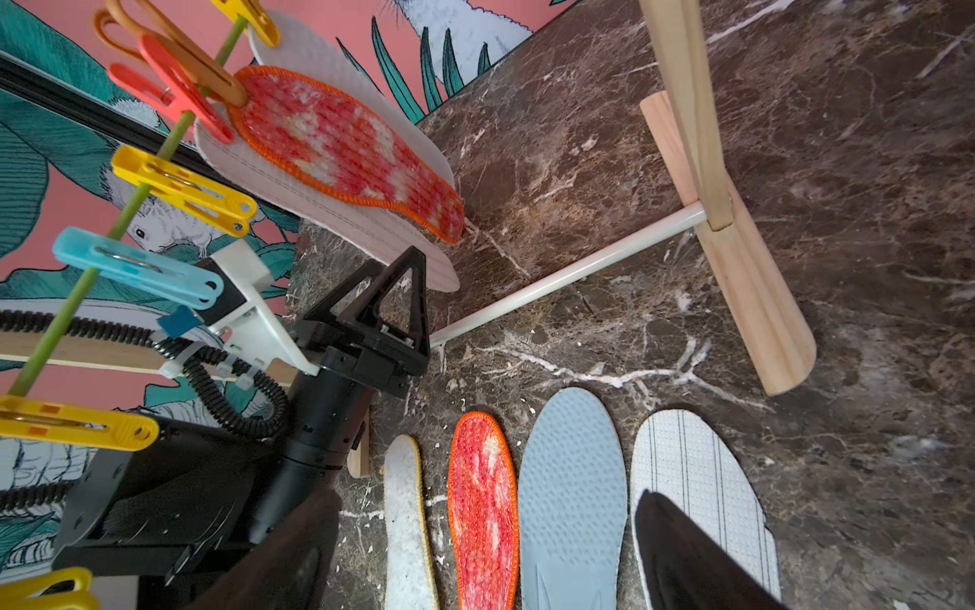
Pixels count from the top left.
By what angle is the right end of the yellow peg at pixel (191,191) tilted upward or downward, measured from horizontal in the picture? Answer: down by 26°
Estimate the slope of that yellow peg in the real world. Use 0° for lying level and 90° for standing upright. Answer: 79°
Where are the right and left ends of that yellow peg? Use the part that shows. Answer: (252,221) and (114,154)
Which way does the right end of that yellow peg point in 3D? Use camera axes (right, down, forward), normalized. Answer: x=0.69, y=0.37, z=0.62
